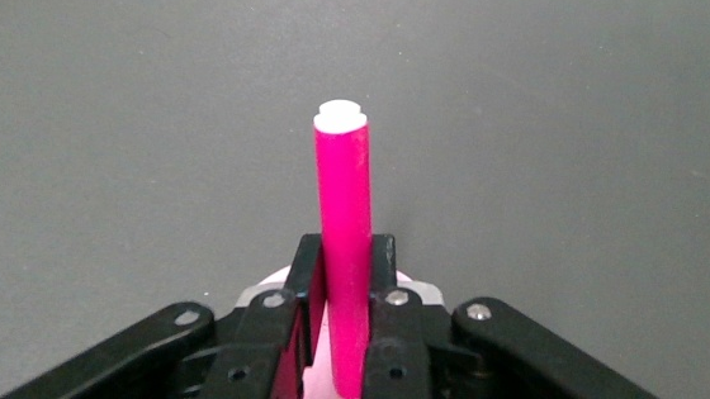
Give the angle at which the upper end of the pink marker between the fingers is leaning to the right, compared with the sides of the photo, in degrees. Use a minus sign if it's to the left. -2
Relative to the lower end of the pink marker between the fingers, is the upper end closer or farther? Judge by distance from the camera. closer
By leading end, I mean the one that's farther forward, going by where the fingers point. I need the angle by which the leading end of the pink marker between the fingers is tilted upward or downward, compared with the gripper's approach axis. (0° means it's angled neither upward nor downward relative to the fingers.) down by 73 degrees
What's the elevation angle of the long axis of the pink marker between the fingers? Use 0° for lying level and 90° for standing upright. 54 degrees
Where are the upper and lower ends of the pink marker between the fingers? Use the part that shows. (340, 100) and (352, 398)
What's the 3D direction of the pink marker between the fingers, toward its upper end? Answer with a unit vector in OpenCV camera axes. [-0.03, -0.83, -0.55]
